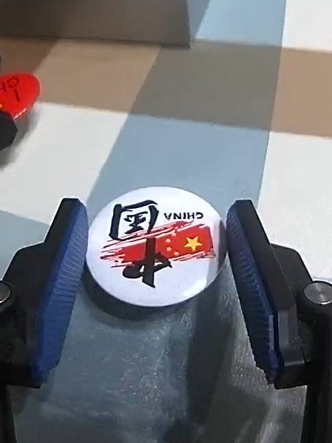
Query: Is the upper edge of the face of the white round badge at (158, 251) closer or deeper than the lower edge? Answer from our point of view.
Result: Deeper.
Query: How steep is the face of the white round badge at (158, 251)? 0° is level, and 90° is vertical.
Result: 4°.
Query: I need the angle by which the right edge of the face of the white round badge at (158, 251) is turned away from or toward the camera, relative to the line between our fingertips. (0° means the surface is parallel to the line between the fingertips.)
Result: Toward by 3°.
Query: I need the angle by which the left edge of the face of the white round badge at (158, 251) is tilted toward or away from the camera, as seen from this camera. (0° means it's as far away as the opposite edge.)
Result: Away by 3°.
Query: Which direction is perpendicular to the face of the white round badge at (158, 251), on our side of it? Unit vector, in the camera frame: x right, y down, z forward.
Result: [-0.03, -0.52, -0.85]
